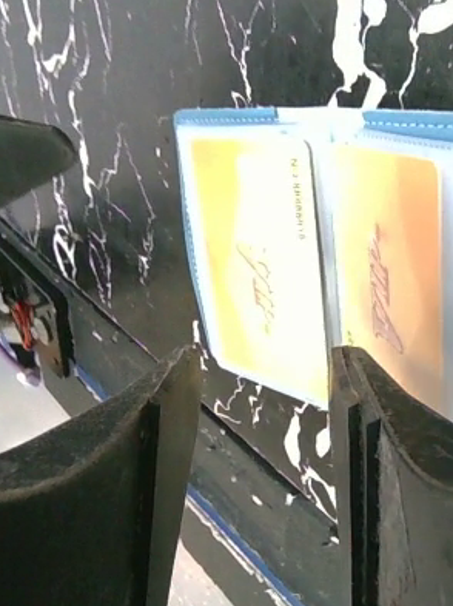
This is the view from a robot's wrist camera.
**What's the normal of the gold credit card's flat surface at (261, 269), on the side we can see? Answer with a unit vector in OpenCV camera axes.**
x=-0.74, y=0.35, z=-0.57

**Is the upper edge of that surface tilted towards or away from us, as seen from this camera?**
Towards us

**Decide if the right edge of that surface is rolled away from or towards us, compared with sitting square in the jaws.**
Towards us

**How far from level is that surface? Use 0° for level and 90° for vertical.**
4°

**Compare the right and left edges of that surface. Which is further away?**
The left edge

